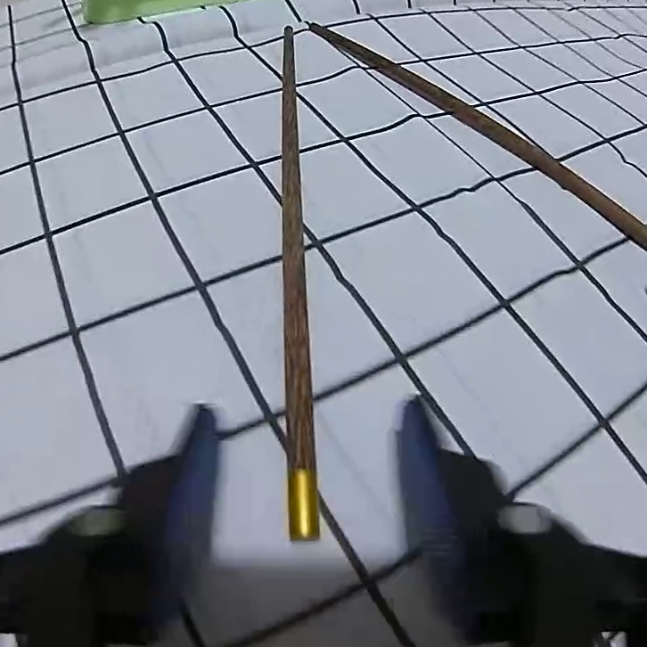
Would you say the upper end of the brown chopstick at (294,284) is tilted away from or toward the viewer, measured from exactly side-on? Away from the viewer.
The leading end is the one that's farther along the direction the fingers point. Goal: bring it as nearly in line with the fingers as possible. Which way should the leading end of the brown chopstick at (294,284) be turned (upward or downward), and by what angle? Turn it downward by 34 deg.
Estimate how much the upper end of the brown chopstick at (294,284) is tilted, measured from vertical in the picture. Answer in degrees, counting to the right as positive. -2
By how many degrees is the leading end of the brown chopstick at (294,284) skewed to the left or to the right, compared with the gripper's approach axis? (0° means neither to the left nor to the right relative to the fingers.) To the left by 3 deg.
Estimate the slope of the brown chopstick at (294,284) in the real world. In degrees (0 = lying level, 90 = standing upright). 0 deg.
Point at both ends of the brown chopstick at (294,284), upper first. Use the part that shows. (286,27) and (305,540)
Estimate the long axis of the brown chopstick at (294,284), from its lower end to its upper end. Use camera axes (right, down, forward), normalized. [-0.06, -0.80, 0.59]
